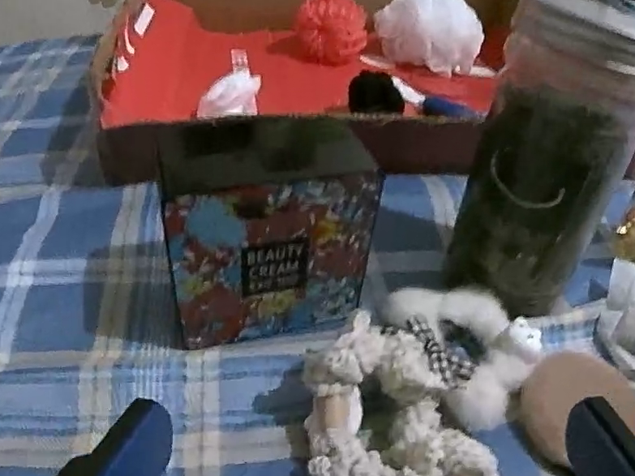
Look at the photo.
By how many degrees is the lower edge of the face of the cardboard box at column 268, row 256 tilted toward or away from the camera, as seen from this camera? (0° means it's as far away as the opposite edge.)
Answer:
41° away.
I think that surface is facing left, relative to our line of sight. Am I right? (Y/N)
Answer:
N
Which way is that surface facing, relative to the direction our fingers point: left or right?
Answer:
Right.
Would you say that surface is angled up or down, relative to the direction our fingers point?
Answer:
Down.
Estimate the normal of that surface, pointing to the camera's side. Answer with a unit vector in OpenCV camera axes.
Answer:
x=0.32, y=0.61, z=-0.73
